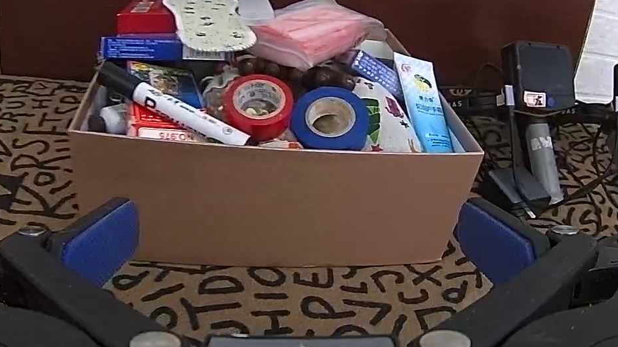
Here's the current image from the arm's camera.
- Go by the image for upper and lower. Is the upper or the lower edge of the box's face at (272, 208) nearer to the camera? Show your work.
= Normal (right, down, forward): (0.14, 0.60, -0.79)
Result: Upper.
